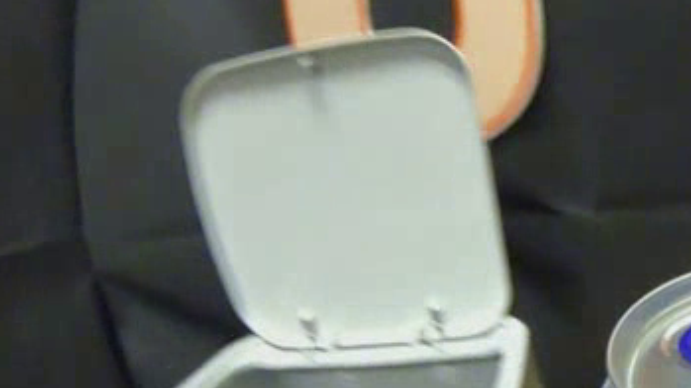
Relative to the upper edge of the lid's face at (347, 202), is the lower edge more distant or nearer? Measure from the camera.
More distant

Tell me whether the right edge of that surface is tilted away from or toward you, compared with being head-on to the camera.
Toward

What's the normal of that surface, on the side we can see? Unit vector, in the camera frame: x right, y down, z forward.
(-0.39, 0.22, -0.90)

